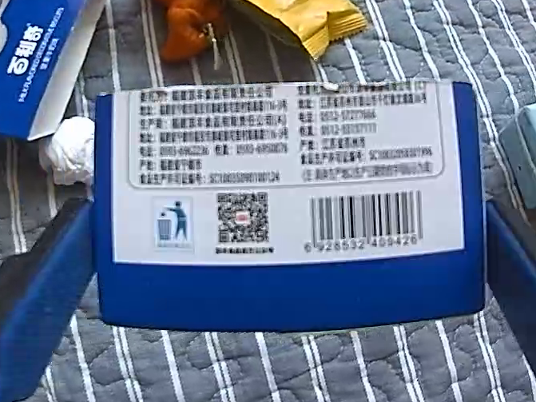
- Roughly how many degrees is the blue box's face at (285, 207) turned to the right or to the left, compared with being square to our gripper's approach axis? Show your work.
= Normal (right, down, forward): [-0.05, 0.02, -1.00]
Fingers: [0.02, -0.51, 0.86]
Result: left by 2 deg
